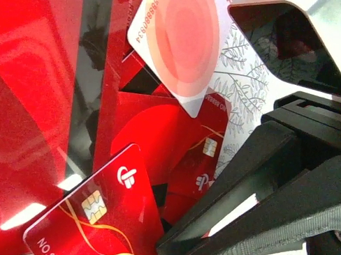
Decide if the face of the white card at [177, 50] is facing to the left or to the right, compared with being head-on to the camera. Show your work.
Normal (right, down, forward): x=0.75, y=0.06, z=-0.65
Result: Right

